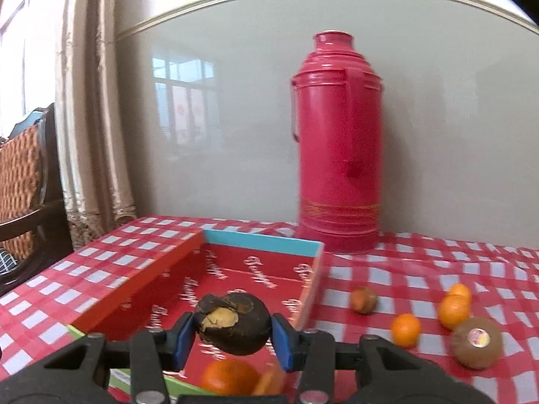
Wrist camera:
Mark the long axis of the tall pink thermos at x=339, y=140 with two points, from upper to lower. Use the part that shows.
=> x=327, y=31 and x=337, y=252
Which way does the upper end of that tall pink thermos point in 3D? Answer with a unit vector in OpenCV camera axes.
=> [-0.06, -0.96, -0.26]
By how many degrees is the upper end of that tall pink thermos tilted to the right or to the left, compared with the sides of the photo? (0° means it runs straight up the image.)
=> to the left by 3 deg
